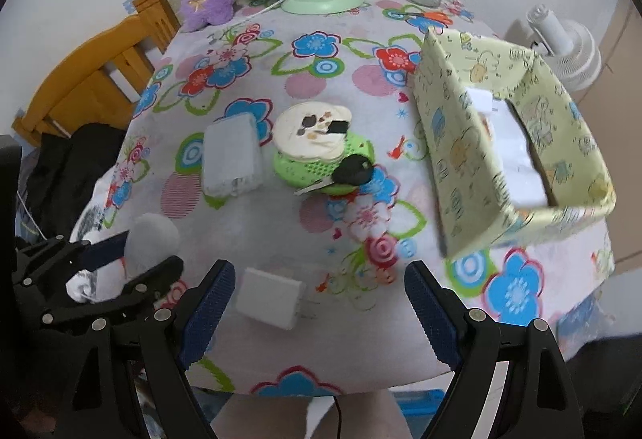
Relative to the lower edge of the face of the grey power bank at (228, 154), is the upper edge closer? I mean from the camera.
no
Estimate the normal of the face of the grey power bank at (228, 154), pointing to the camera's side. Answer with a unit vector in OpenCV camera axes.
[-0.06, -0.31, -0.95]
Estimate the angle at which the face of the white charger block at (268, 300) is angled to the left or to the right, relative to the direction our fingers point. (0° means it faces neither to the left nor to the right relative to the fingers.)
to the left by 9°
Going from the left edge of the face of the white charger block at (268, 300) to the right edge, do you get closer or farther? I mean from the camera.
closer
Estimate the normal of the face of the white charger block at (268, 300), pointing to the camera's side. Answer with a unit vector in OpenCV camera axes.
[-0.11, -0.30, -0.95]
